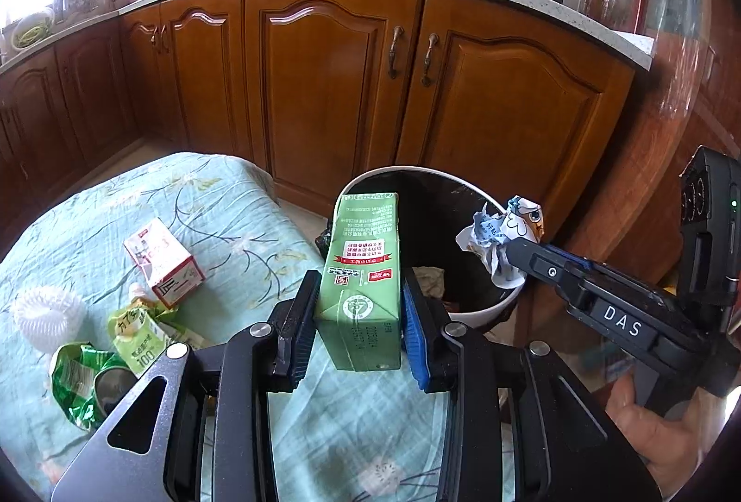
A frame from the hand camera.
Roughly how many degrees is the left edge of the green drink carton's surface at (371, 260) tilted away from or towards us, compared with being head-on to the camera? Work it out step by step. Normal (right, down, forward): (-0.03, -0.69, -0.72)
Result: 2° away
